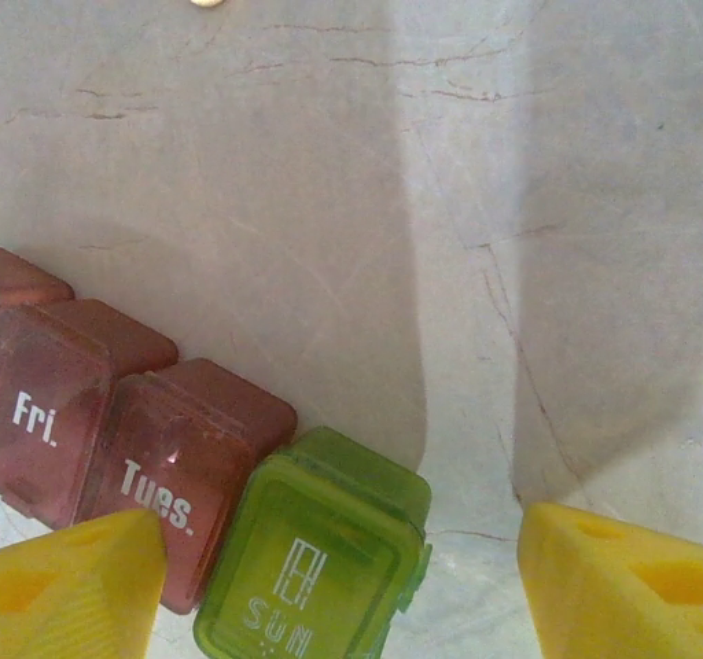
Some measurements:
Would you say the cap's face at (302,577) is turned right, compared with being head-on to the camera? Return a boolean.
False

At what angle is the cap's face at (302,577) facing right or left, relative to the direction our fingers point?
Left by 19 degrees

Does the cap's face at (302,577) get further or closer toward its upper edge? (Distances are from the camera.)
Closer

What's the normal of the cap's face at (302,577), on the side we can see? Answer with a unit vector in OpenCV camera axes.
(-0.29, 0.13, -0.95)

